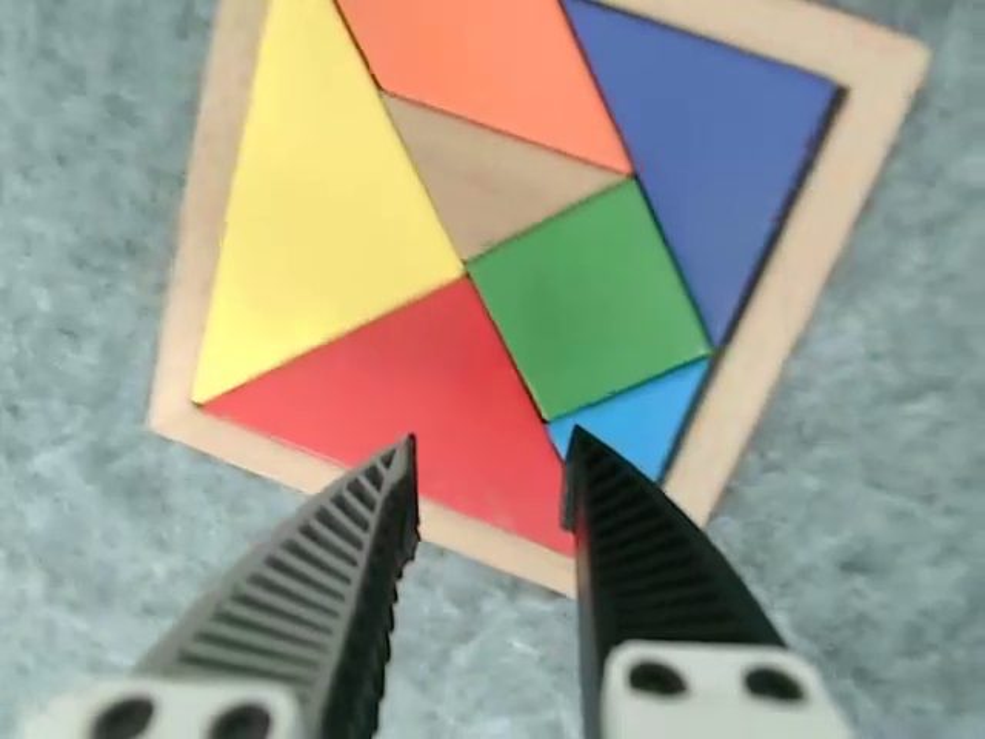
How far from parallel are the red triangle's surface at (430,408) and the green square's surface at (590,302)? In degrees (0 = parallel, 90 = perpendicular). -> 3 deg
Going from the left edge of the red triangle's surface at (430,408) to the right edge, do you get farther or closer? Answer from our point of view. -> closer
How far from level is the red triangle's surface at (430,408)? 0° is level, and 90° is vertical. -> 4 deg
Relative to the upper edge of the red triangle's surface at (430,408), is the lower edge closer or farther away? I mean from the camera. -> farther away
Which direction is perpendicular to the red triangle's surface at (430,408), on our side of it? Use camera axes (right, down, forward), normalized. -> (-0.19, 0.23, -0.95)
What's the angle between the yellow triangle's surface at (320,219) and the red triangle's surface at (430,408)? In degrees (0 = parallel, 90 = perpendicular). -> 3 deg
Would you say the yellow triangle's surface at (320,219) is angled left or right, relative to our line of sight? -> left
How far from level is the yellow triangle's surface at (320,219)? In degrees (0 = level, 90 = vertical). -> 1 deg
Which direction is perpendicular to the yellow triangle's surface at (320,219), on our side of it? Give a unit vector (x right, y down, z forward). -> (-0.18, 0.28, -0.95)
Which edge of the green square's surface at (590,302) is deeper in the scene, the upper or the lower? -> lower
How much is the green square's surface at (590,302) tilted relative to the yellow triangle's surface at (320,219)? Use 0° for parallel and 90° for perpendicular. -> 1 deg
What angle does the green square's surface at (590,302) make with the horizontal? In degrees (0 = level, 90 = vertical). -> 1 deg
